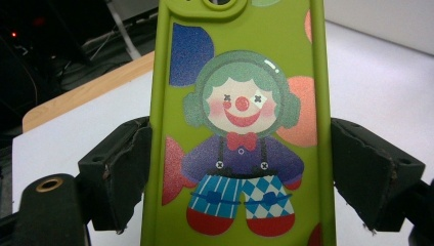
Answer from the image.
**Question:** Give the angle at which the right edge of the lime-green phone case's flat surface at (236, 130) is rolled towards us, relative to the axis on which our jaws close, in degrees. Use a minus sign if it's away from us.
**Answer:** 1

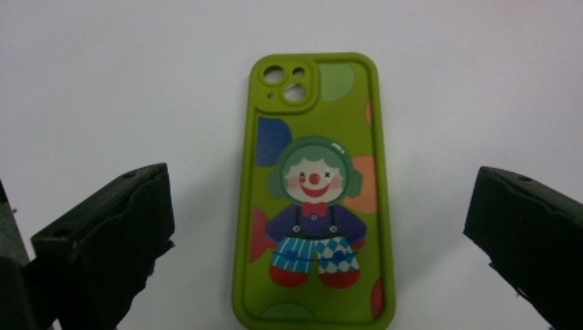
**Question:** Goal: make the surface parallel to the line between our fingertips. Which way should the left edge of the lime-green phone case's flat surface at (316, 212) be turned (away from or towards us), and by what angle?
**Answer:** turn it towards us by 4 degrees

